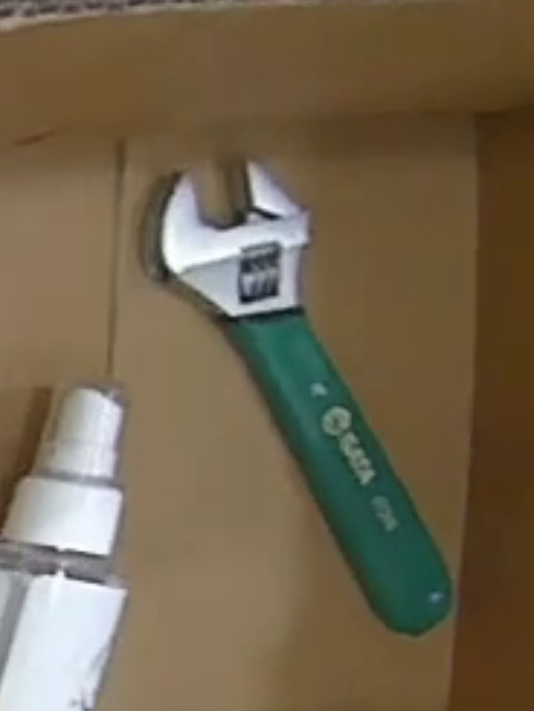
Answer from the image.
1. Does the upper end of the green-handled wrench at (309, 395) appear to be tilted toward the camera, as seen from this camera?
Yes
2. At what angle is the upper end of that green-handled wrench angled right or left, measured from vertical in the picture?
Left by 27 degrees
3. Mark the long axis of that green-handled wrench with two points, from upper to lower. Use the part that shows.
(189, 169) and (427, 631)
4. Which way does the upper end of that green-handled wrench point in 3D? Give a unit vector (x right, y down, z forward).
x=-0.41, y=-0.84, z=-0.35
